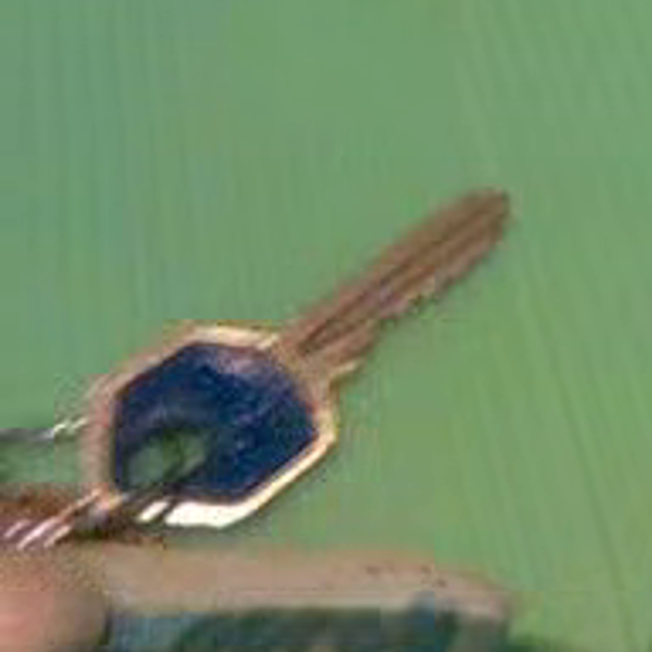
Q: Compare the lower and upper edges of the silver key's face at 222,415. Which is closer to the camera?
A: the lower edge
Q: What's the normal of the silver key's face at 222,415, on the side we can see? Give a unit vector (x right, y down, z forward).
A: (-0.07, -0.57, -0.82)
